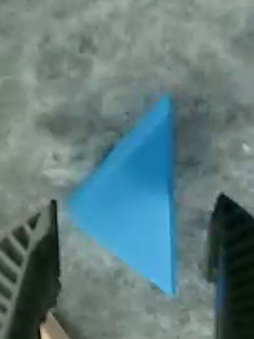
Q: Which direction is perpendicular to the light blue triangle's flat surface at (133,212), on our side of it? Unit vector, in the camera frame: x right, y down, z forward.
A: (-0.11, 0.32, -0.94)
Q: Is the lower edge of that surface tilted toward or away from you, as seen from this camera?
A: away
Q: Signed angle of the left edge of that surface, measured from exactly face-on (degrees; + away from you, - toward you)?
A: 6
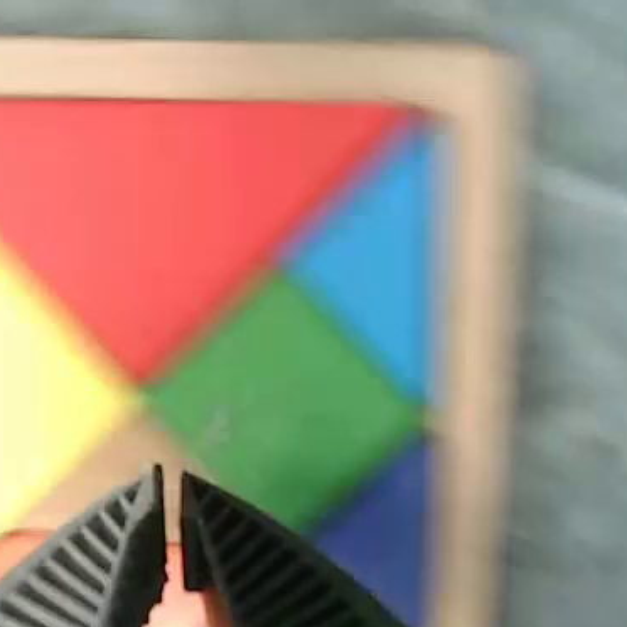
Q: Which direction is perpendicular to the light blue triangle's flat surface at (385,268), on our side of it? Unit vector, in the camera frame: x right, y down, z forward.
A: (0.06, -0.03, -1.00)
